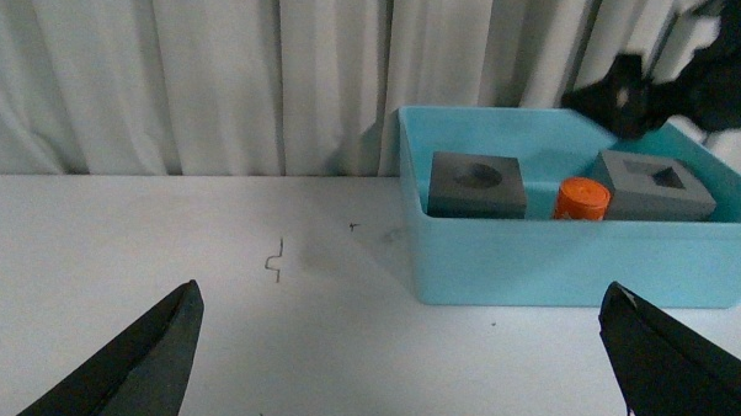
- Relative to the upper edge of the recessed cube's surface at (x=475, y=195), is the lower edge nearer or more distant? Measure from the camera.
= Nearer.
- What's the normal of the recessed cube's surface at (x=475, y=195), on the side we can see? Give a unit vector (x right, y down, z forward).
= [0.02, -0.76, -0.65]
